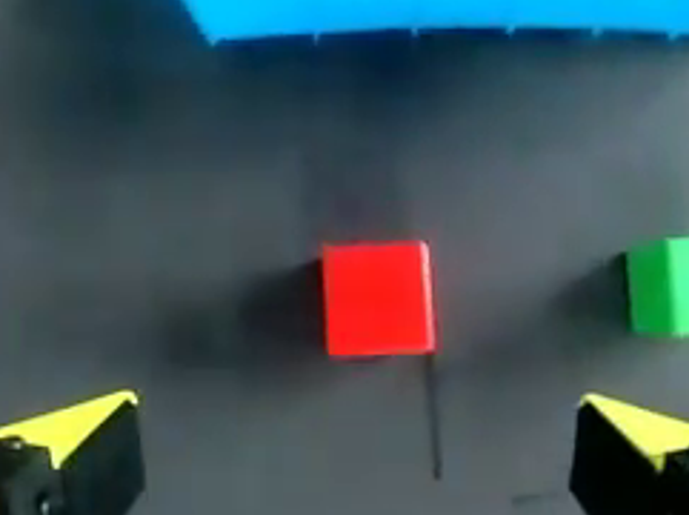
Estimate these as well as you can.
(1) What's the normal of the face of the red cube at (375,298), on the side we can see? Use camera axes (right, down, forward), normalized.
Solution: [-0.03, -0.09, -1.00]
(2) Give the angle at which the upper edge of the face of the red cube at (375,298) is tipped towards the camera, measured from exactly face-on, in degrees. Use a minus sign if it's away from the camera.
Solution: -1
